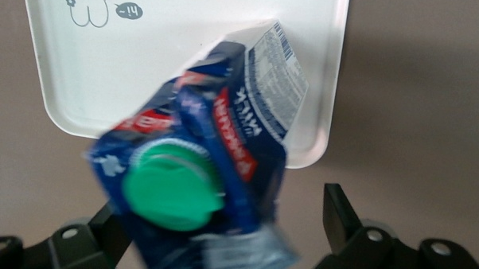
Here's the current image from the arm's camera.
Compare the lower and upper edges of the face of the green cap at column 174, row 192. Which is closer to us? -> Upper
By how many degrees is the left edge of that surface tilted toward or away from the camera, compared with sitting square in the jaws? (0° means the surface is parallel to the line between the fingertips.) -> Away by 4°
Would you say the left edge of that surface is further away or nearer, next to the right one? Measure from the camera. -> Further away
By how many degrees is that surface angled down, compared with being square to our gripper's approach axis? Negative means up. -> 13
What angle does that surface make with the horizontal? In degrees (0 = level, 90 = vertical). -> 7°
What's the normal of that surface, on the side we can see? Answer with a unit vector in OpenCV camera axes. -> x=-0.10, y=0.49, z=-0.86
